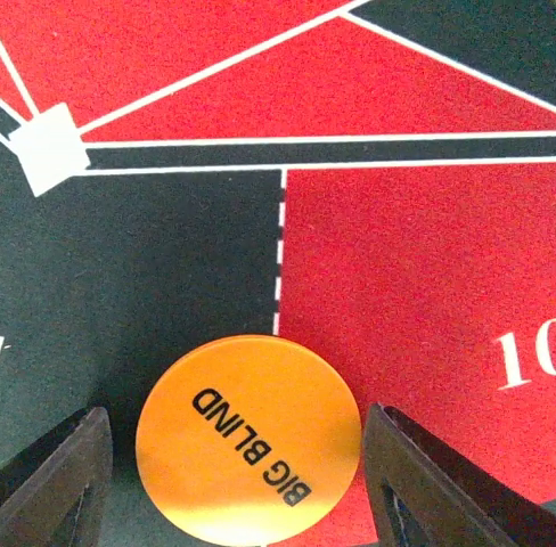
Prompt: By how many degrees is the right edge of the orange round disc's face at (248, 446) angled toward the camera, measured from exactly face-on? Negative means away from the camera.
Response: -7

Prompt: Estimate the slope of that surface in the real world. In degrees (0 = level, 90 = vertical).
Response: 2°

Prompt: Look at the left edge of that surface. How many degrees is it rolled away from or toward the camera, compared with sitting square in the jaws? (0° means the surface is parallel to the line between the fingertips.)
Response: toward the camera by 5°

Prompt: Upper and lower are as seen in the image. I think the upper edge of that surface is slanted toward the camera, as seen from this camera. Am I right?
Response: yes

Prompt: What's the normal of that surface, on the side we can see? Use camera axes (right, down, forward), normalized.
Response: [0.18, 0.16, -0.97]

